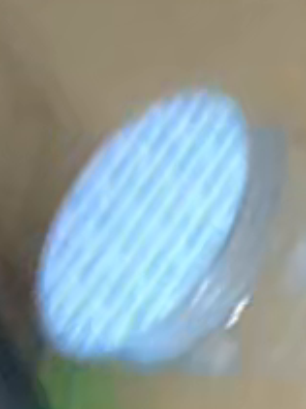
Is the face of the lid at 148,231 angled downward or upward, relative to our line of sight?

Upward

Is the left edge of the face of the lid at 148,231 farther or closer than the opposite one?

Farther

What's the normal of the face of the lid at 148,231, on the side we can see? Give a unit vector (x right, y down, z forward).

x=-0.72, y=-0.31, z=-0.63

